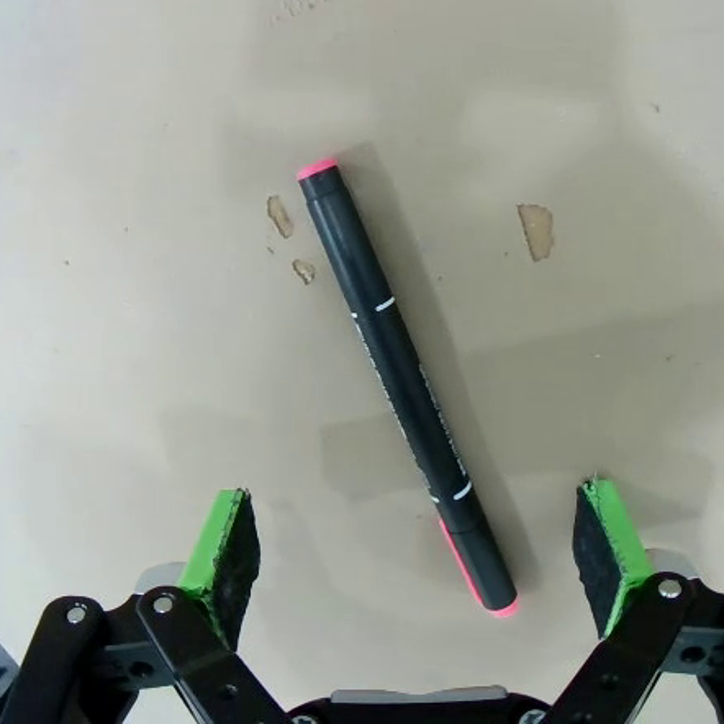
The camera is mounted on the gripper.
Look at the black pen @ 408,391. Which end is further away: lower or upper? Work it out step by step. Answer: Ends: lower 506,616; upper 311,165
Axis, upper to lower (right, down, forward): x=0.39, y=0.87, z=0.29
Result: lower
